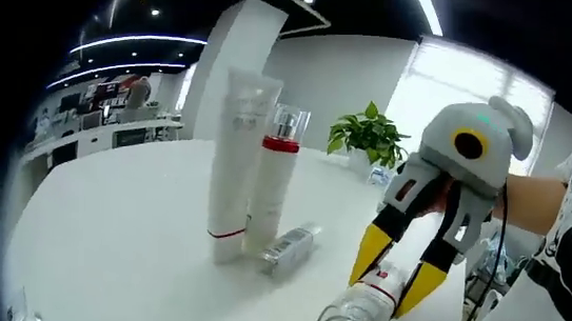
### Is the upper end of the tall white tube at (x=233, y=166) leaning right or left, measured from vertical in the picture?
right

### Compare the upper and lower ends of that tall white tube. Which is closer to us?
upper

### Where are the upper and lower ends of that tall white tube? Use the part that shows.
(x=259, y=72) and (x=225, y=263)

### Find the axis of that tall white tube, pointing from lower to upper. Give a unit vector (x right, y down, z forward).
[0.22, -0.97, -0.14]

